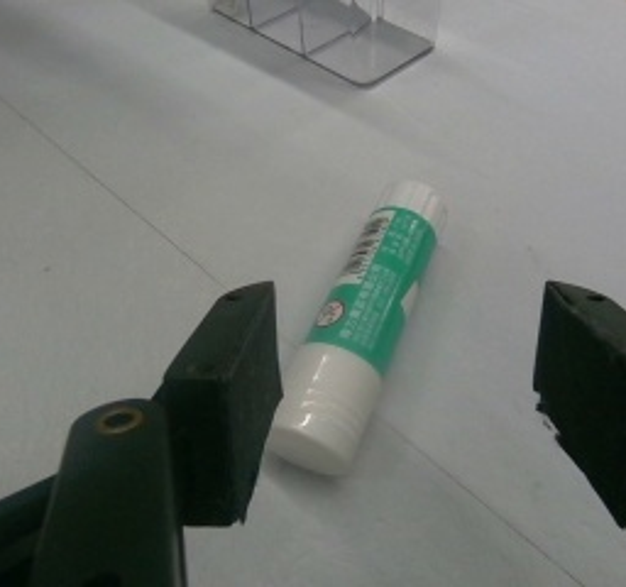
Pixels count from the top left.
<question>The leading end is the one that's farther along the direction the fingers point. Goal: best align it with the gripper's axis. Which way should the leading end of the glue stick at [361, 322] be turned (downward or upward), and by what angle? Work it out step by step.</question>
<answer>Ends: upper [424, 184]; lower [296, 464]
Axis, lower to upper (right, down, forward): (0.41, -0.76, 0.51)
Fingers: (0.08, -0.31, 0.95)
Result: Turn it down by 36 degrees.</answer>
